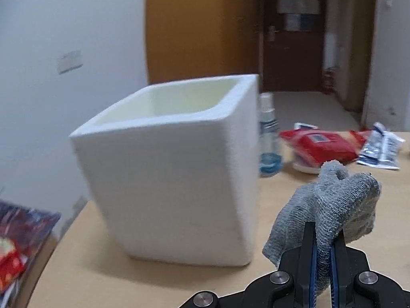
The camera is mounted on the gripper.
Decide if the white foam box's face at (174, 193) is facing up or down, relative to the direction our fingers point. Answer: Down
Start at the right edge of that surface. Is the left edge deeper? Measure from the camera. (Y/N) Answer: Y
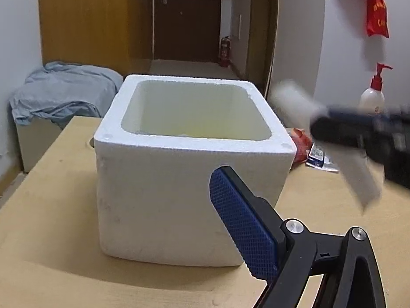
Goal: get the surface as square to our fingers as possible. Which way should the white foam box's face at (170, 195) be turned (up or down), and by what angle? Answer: Turn it 6° up
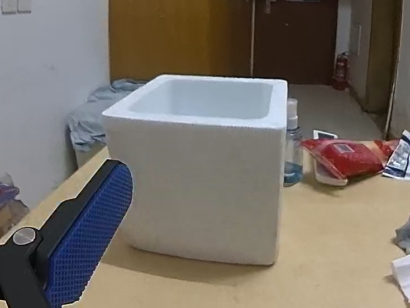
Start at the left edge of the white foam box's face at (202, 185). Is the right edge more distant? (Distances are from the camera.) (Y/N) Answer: N
